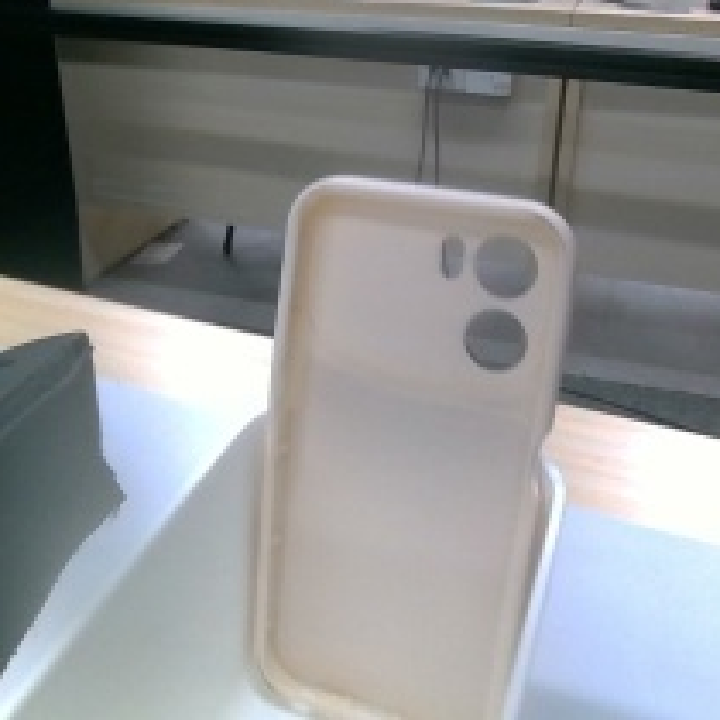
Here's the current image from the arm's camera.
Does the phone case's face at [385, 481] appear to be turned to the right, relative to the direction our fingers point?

nope

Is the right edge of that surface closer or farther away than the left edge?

closer

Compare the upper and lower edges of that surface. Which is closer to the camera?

the upper edge

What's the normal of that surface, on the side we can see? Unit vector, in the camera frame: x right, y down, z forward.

(-0.33, 0.22, -0.92)

